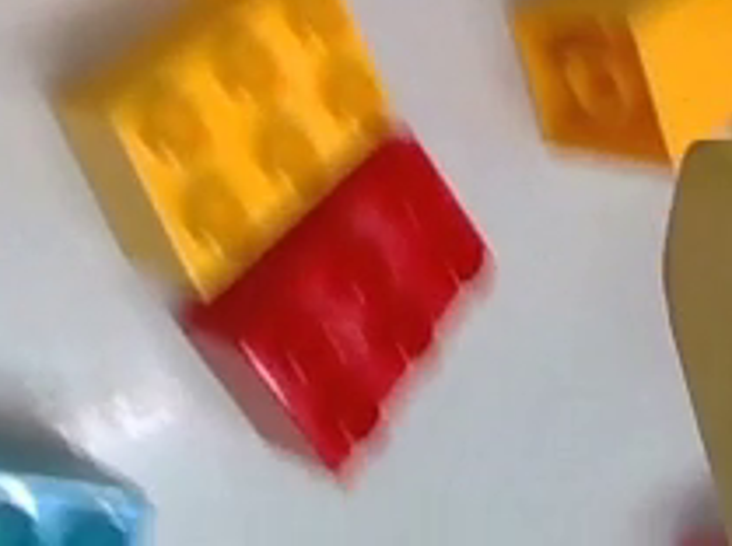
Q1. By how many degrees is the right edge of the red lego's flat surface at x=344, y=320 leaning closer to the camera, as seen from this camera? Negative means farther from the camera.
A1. -38

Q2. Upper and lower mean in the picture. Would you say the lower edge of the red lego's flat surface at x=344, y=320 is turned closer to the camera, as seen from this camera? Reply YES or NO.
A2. NO

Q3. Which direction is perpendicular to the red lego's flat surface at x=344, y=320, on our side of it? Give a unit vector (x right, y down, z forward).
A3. x=0.62, y=0.17, z=-0.77

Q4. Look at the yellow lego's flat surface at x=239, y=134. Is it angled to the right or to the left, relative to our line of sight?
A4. To the right

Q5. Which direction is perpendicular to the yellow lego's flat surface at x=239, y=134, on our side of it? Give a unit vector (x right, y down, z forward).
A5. x=0.64, y=0.17, z=-0.75

